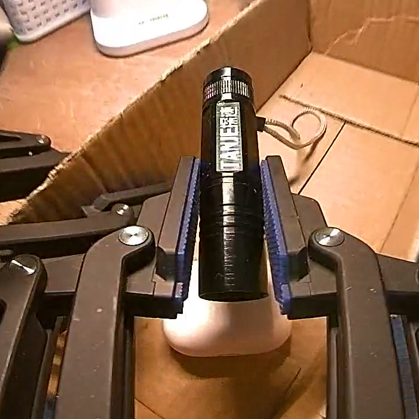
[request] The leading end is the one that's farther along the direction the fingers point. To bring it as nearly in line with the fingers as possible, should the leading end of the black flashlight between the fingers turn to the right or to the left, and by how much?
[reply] 0 degrees
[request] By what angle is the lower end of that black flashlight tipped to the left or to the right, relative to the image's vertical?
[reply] 0 degrees
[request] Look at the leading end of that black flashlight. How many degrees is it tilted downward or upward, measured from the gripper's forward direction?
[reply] Up by 31 degrees
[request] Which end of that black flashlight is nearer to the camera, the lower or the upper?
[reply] Lower
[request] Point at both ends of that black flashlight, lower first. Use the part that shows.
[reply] (230,300) and (230,67)
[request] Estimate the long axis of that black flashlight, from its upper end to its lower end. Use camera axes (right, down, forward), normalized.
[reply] (-0.03, 0.93, -0.38)
